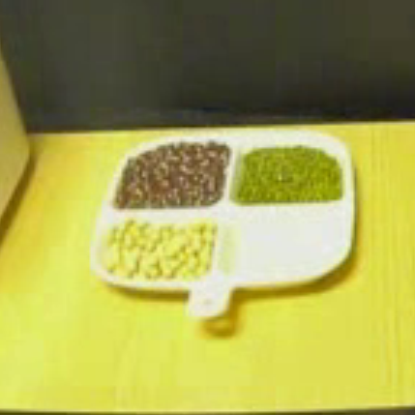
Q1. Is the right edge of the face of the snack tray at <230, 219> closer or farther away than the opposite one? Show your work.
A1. Normal (right, down, forward): x=-0.13, y=-0.77, z=-0.62
Result: closer

